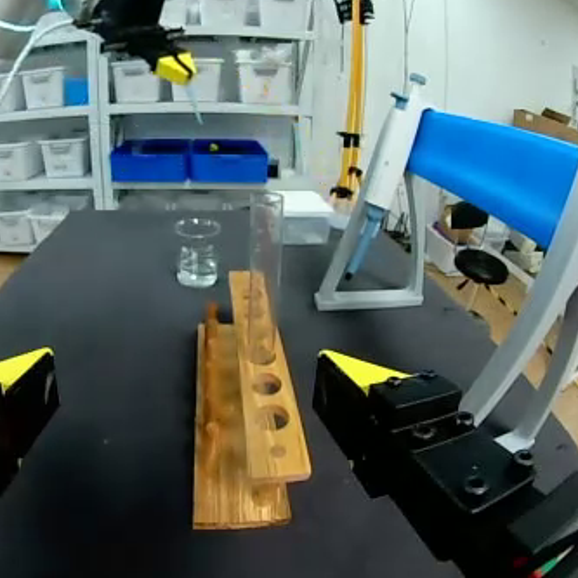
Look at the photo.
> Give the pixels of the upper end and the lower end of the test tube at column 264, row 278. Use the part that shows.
column 267, row 193 and column 259, row 363
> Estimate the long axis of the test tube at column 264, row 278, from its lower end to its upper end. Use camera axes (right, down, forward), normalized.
[0.07, -0.85, -0.52]
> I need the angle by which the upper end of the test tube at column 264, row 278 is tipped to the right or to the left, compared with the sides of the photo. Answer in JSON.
{"direction": "right", "degrees": 3}
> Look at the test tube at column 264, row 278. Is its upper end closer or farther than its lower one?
Closer
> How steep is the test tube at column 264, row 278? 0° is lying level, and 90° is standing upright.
87°
